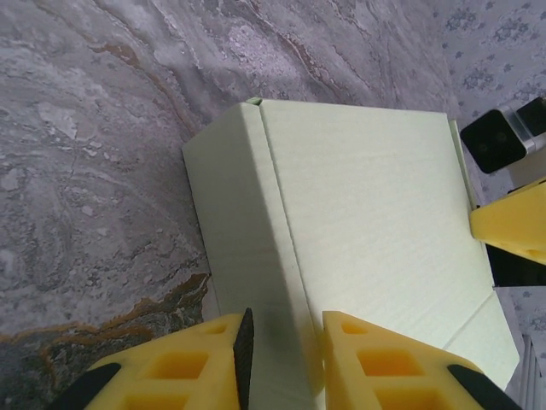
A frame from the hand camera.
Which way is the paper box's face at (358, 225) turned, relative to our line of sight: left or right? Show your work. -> Normal (right, down, forward): x=0.65, y=-0.18, z=-0.74
Result: Right
